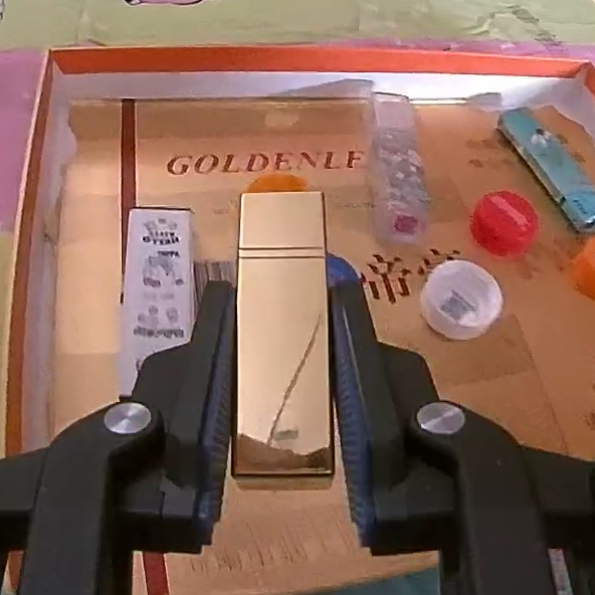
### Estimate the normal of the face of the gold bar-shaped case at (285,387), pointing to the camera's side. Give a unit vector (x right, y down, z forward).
(0.07, -0.29, -0.95)

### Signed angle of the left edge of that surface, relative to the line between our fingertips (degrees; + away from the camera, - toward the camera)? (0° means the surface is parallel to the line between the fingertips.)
-2

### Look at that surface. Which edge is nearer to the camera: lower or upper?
The lower edge.

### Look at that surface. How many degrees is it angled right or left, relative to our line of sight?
3° right.

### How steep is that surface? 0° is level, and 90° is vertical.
17°.

